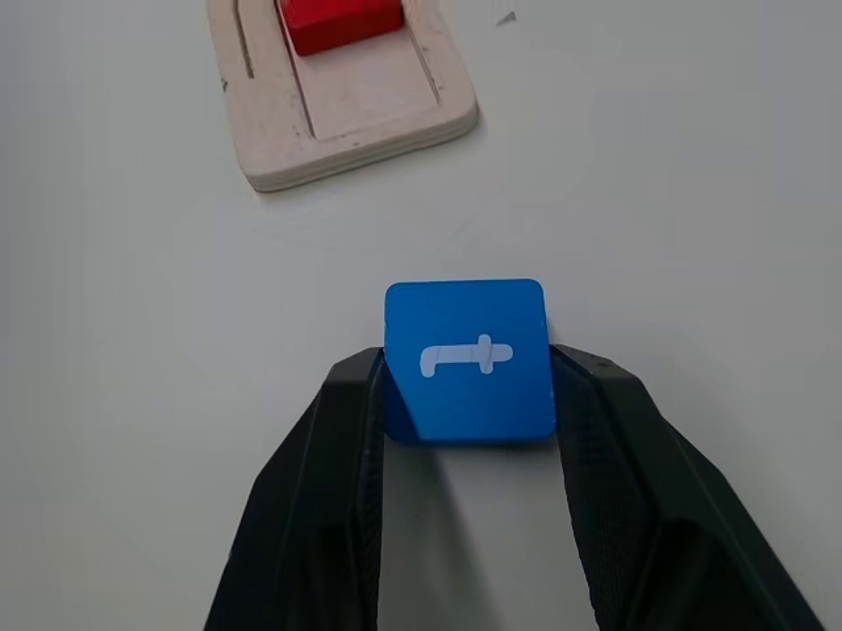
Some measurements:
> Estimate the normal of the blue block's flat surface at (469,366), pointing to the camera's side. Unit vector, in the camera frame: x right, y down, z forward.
[-0.05, -0.33, -0.94]
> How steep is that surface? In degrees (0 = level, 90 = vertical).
2°
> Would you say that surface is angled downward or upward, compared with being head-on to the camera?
up
